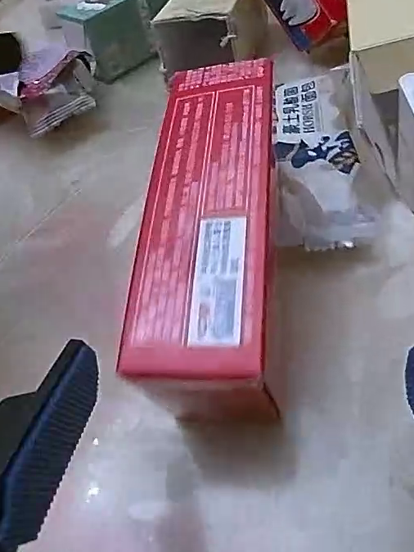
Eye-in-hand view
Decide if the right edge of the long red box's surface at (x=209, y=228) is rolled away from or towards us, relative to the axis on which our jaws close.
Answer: Towards.
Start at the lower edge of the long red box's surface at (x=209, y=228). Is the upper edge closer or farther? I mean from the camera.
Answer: Farther.
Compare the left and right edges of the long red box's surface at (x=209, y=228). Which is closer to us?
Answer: Right.
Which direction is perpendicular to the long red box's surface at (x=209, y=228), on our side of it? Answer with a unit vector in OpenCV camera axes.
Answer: x=-0.32, y=-0.46, z=-0.83
